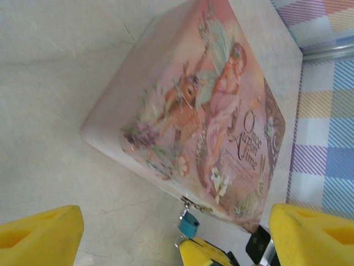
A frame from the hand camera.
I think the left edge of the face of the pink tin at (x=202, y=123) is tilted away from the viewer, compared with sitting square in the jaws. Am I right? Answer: no
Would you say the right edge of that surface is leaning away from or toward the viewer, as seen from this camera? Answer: away
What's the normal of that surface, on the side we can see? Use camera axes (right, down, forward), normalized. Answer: (0.71, 0.06, -0.70)
